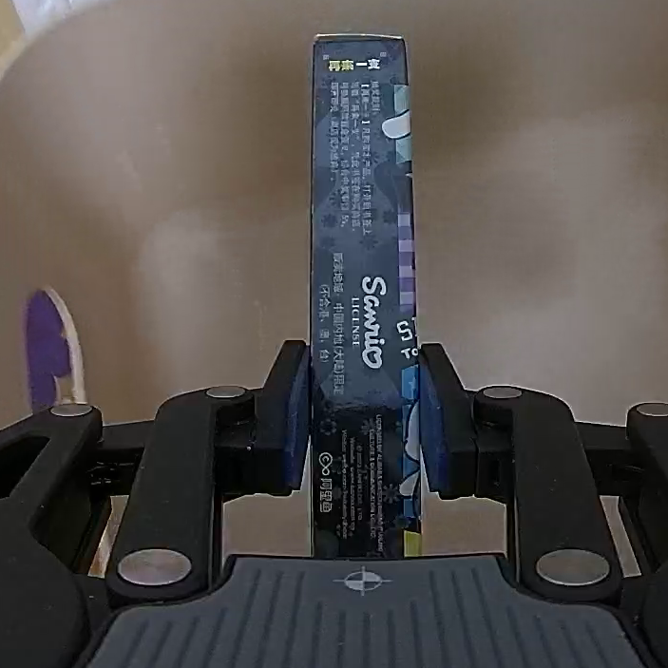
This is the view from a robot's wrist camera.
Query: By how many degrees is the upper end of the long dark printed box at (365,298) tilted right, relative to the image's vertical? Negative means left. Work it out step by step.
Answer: Ends: upper (361,36); lower (369,558)
Result: -1
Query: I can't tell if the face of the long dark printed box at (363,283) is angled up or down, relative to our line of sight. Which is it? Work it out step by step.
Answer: Normal (right, down, forward): x=-0.03, y=-0.14, z=-0.99
Result: Up
